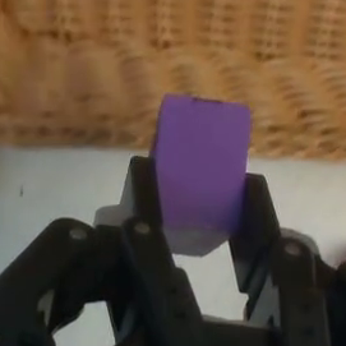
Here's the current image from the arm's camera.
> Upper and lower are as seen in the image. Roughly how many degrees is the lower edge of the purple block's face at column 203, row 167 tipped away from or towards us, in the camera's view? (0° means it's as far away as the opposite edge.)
Towards by 19°.
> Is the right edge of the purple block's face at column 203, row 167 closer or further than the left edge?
Further.
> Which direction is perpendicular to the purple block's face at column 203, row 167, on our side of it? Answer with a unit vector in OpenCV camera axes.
(0.18, -0.32, -0.93)
